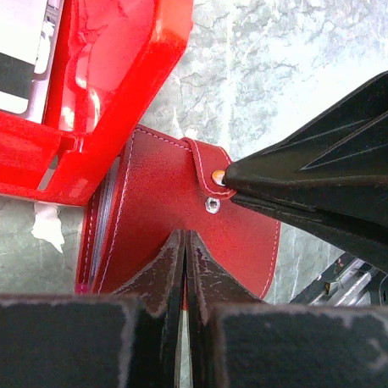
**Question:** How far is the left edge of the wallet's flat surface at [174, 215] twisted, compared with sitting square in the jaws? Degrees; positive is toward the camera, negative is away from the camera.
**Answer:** 38

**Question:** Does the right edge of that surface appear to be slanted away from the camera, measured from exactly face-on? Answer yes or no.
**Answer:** Yes.

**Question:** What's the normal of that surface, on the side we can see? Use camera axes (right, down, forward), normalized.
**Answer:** [0.61, -0.02, -0.80]

